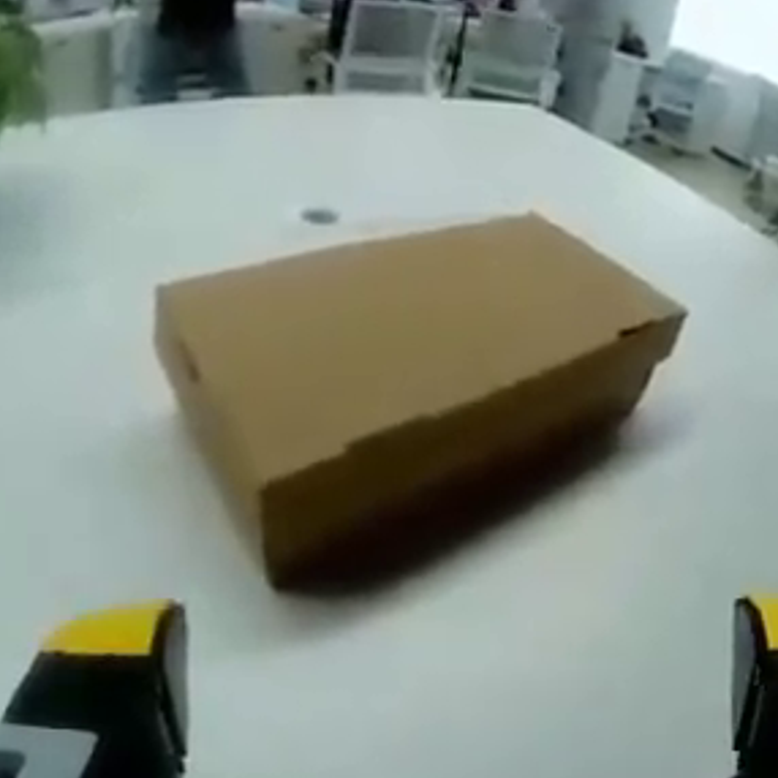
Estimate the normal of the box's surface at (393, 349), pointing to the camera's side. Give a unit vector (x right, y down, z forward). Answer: (0.10, -0.75, -0.65)
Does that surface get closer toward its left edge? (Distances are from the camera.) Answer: yes
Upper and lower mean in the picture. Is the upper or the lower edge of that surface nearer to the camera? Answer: the lower edge
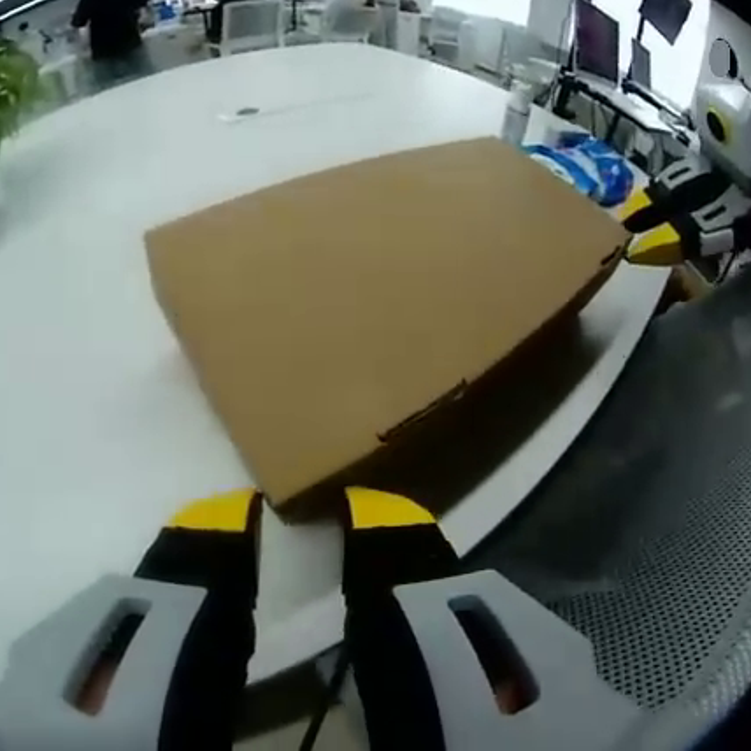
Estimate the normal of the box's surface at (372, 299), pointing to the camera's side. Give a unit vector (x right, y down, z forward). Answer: (0.16, -0.47, -0.87)
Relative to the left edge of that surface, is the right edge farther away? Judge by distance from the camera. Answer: yes
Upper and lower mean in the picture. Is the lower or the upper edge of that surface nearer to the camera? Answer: the lower edge
